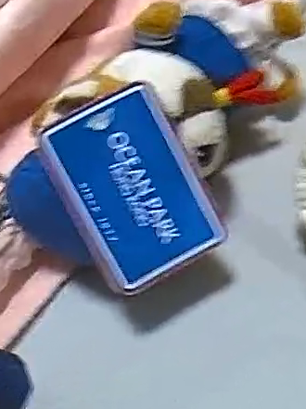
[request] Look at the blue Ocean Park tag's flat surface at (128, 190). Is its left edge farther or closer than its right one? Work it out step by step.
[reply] Normal (right, down, forward): [0.23, 0.01, -0.97]
Result: closer
